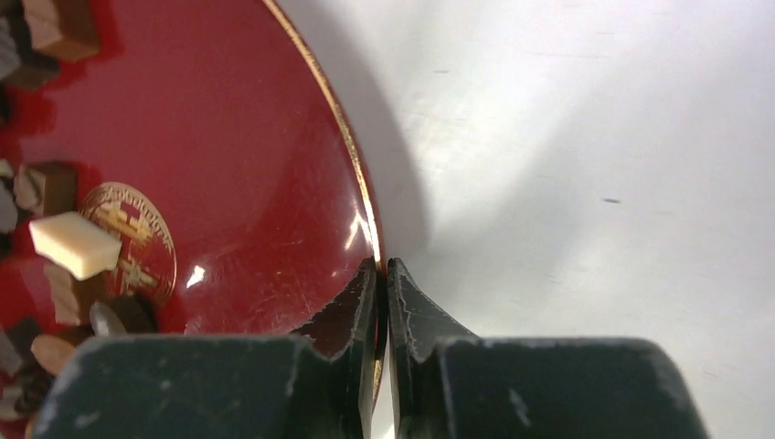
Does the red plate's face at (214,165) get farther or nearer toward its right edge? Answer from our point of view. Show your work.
Normal (right, down, forward): (-0.35, 0.18, -0.92)
Result: Nearer.
